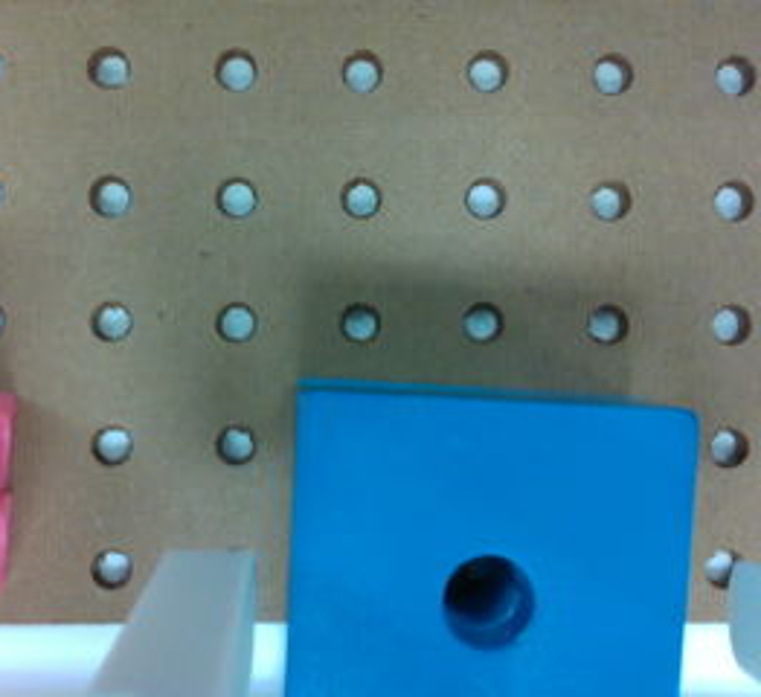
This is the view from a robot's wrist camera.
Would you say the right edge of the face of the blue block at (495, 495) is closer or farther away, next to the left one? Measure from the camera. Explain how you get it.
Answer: Normal (right, down, forward): (0.13, 0.02, -0.99)
Result: Farther away
